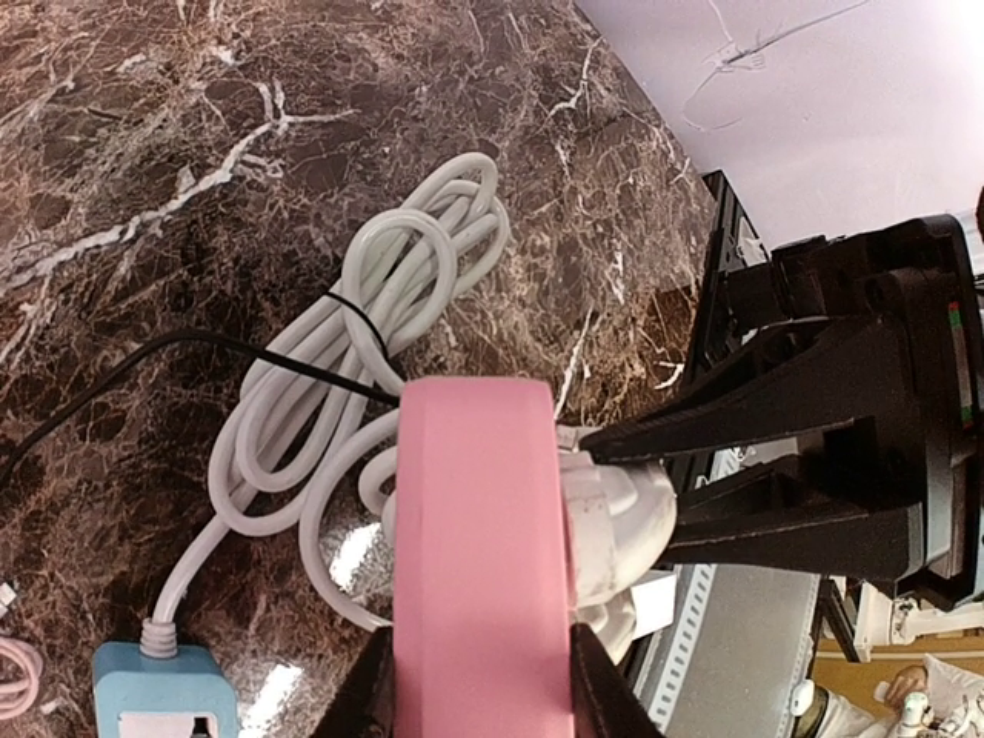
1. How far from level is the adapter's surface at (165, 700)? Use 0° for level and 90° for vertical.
2°
